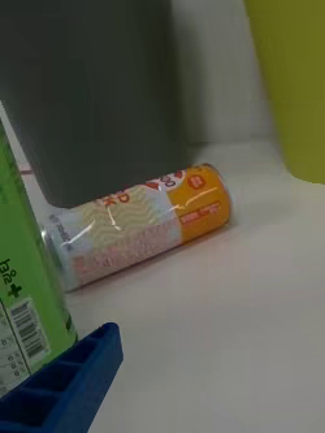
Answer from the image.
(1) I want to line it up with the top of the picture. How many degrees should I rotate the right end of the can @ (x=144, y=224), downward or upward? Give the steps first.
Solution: Ends: right (x=227, y=190); left (x=53, y=262)
Result: Turn it down by 22 degrees.
